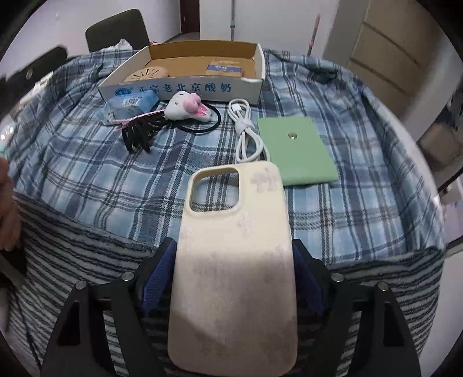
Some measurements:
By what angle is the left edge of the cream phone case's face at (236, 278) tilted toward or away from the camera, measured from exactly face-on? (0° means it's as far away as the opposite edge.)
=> 7 degrees away
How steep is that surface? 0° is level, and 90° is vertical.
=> 15 degrees
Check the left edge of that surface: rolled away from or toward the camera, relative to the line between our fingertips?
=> Away
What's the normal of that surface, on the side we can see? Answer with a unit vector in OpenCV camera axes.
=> x=-0.15, y=-0.59, z=-0.80
